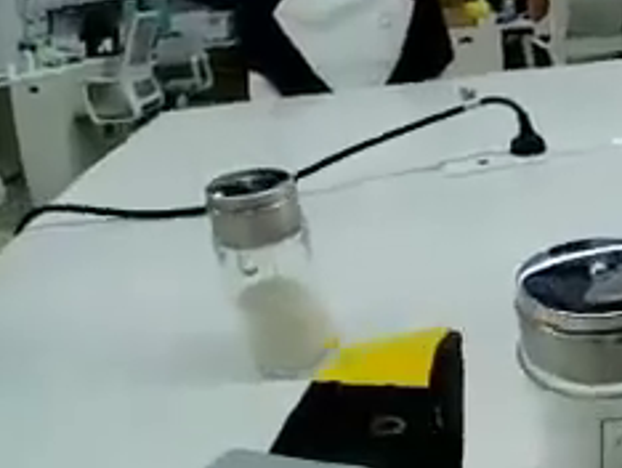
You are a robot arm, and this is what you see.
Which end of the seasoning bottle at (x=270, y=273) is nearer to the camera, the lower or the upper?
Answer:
The upper end.
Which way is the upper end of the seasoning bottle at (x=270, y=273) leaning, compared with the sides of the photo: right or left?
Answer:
Left.
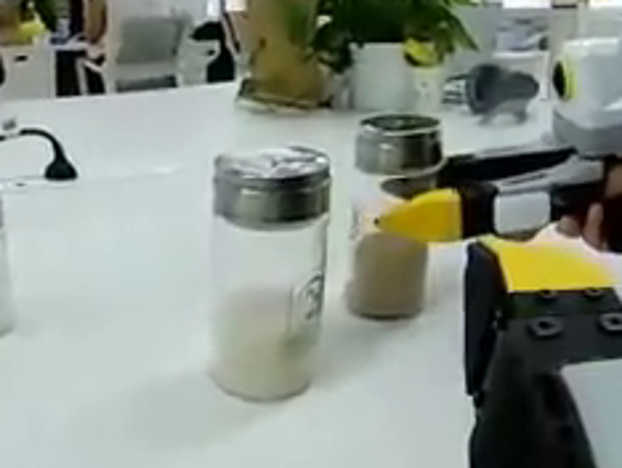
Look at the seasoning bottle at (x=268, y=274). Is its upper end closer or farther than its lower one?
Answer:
Closer.
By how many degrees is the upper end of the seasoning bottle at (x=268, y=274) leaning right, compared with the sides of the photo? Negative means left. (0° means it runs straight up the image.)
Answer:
4
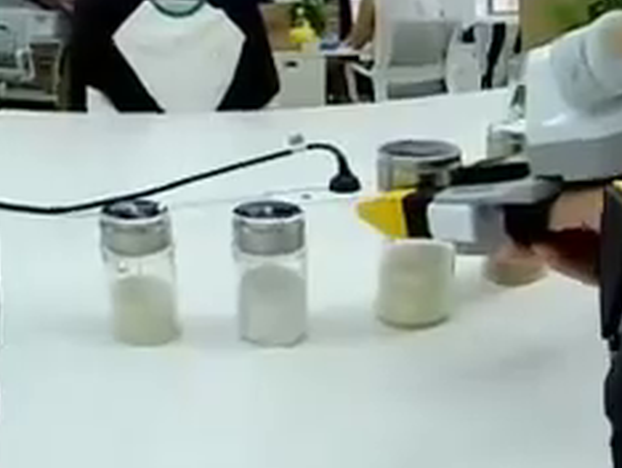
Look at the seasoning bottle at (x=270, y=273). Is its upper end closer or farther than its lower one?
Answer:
Closer.
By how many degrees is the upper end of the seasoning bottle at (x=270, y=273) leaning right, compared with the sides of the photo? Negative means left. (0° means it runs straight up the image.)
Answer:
-3
